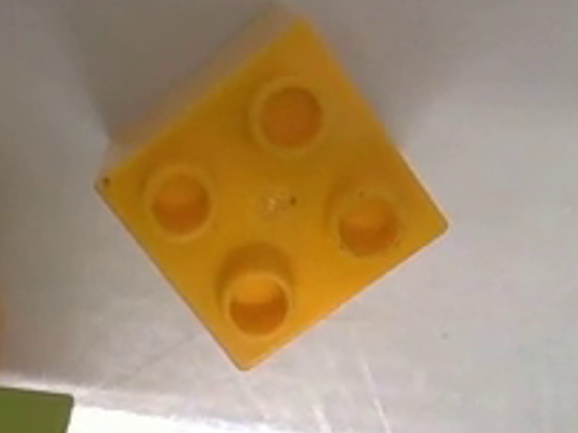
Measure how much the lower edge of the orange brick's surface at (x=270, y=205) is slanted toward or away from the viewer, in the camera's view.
Away by 10 degrees.
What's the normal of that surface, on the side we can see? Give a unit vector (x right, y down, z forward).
[0.09, 0.19, -0.98]
